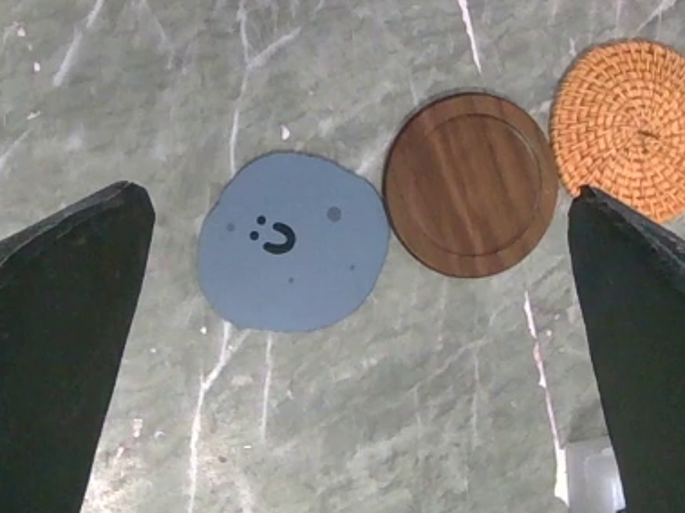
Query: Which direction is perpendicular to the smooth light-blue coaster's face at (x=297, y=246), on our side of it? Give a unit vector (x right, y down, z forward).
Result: x=0.21, y=0.17, z=-0.96
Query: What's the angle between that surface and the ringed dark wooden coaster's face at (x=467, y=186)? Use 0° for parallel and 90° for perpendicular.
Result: 0 degrees
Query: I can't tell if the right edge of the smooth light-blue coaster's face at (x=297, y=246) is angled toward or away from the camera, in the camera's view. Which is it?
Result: away from the camera
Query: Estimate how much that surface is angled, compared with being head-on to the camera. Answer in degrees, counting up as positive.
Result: -9
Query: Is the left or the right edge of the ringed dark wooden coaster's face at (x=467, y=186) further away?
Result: the right edge
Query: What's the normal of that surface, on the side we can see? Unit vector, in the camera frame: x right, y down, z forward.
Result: x=0.21, y=0.16, z=-0.96
